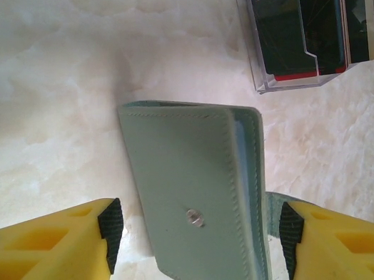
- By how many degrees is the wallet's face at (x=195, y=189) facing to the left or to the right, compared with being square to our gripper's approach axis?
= 37 degrees to the left
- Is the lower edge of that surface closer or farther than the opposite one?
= farther
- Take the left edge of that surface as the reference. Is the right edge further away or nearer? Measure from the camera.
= nearer
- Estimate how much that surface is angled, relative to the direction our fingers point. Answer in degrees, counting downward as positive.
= -4
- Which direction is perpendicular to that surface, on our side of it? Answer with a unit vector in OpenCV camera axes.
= [-0.63, 0.37, -0.68]
